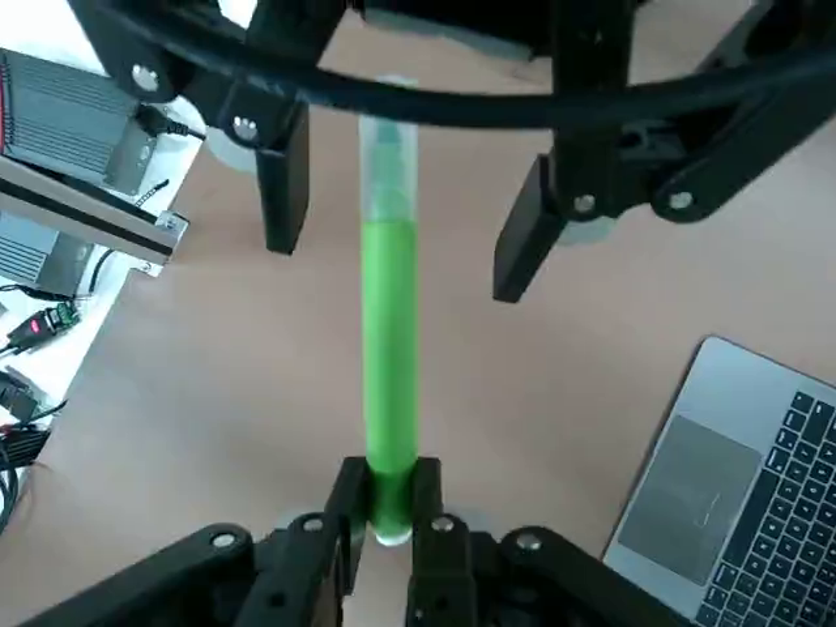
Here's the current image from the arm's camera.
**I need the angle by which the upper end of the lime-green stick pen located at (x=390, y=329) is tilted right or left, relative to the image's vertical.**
0 deg

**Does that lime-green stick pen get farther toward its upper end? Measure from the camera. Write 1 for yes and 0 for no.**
0

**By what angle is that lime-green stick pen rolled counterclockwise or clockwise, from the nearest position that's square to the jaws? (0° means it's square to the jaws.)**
clockwise by 1 deg

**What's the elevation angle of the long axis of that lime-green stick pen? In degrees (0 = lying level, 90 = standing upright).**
26 deg

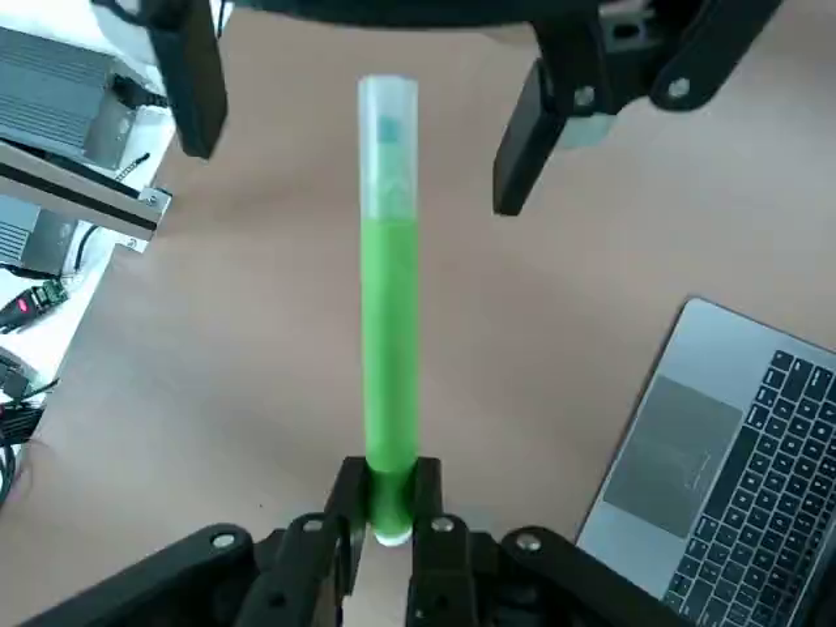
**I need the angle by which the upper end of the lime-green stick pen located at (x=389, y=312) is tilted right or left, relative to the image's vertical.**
left by 1 deg

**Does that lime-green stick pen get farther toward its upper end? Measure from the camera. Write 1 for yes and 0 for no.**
0

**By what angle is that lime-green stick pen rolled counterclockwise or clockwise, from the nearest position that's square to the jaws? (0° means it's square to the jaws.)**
0 deg

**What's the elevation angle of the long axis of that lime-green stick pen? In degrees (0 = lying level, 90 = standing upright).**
16 deg

